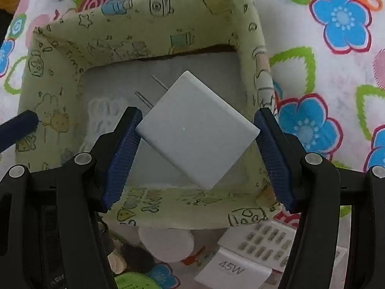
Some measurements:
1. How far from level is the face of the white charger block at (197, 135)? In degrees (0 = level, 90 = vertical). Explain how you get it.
Normal (right, down, forward): x=-0.06, y=0.04, z=-1.00
Up: x=-0.18, y=-0.03, z=-0.98
Result: 8 deg
